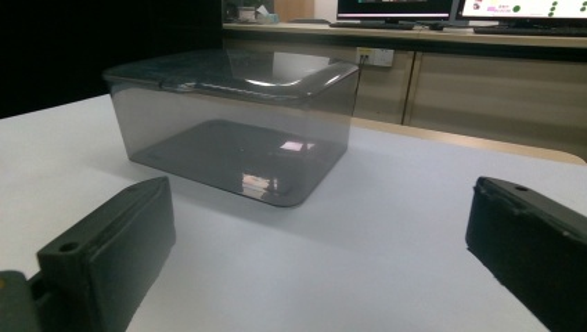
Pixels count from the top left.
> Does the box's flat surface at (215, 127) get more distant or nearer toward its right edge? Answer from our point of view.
nearer
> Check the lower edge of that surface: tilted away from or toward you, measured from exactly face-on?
away
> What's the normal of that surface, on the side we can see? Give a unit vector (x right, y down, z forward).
x=-0.43, y=0.43, z=-0.79
